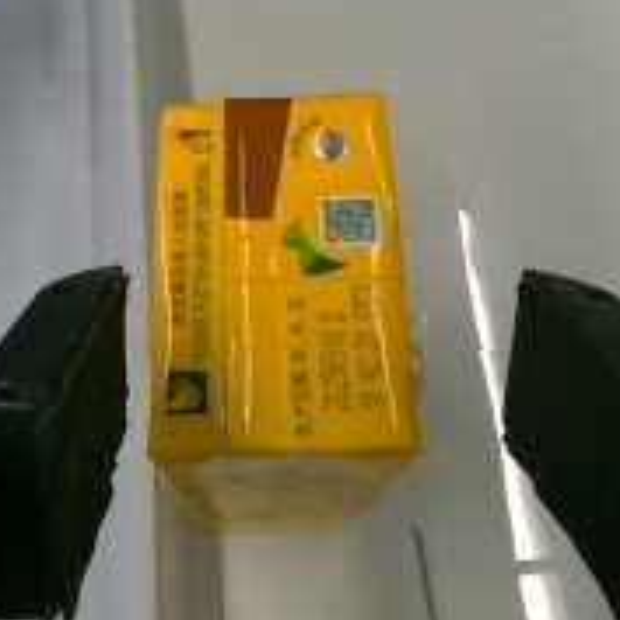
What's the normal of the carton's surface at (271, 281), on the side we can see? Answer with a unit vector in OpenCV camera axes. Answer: x=0.06, y=-0.36, z=-0.93
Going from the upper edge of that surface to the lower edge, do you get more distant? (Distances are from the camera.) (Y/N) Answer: N
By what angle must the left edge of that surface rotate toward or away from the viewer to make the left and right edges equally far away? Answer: Turn it 1° away from the viewer.
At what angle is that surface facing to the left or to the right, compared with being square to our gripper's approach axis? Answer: 2° left.
